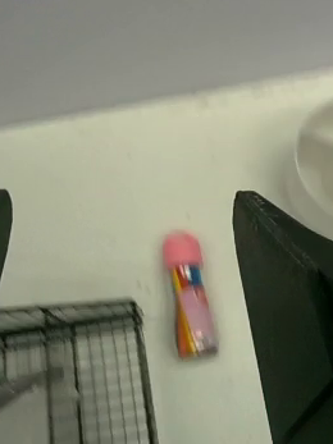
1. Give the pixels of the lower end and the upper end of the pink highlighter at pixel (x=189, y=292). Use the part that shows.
(x=199, y=356) and (x=179, y=231)
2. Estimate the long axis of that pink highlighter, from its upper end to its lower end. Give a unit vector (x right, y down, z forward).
[0.13, 0.92, -0.37]
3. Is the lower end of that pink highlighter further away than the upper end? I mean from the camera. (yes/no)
No.
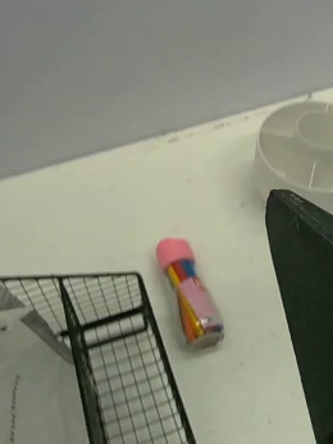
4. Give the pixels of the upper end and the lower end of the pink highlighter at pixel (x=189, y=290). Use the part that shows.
(x=168, y=237) and (x=210, y=346)
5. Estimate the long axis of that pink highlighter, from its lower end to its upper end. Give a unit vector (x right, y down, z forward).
[-0.30, -0.75, 0.59]
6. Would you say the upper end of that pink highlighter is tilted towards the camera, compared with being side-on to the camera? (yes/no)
No.
